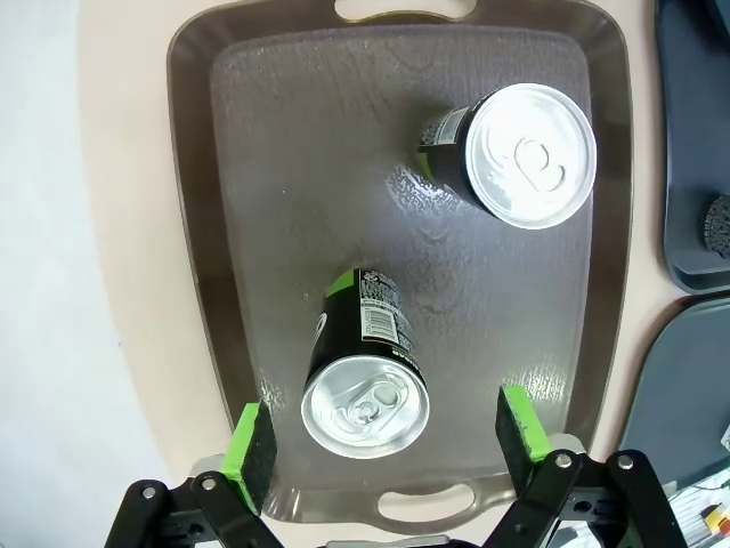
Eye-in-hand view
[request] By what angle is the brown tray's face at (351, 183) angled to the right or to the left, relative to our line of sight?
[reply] 0°
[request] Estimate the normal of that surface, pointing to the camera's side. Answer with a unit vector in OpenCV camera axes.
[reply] (0.02, 0.31, -0.95)
